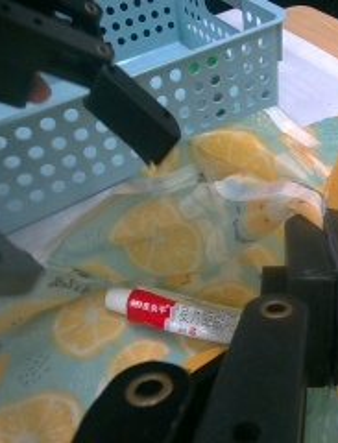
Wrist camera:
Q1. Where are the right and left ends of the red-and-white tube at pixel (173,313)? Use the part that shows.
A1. (237,329) and (104,296)

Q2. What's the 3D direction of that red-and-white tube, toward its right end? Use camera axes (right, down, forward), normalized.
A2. (0.82, 0.14, -0.55)

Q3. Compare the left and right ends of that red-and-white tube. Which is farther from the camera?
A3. The left end.

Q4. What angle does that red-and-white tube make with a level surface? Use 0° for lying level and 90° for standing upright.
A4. 5°.

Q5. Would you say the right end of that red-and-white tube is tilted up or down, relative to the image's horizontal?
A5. Down.

